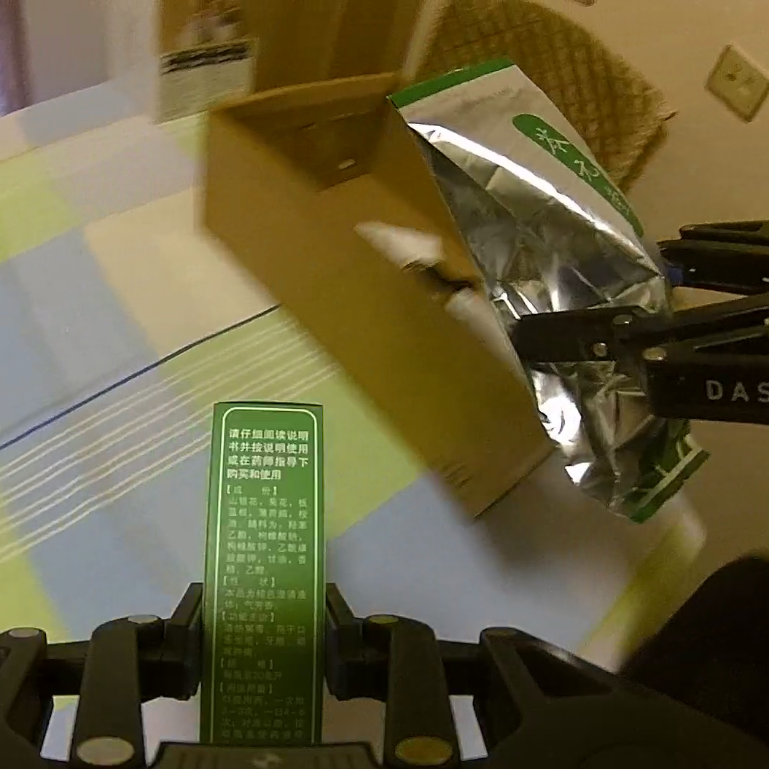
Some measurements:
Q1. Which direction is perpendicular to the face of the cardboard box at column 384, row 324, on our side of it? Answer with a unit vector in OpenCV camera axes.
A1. [-0.71, 0.44, -0.55]

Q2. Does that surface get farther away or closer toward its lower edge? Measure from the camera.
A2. Farther away

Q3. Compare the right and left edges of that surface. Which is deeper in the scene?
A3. Left

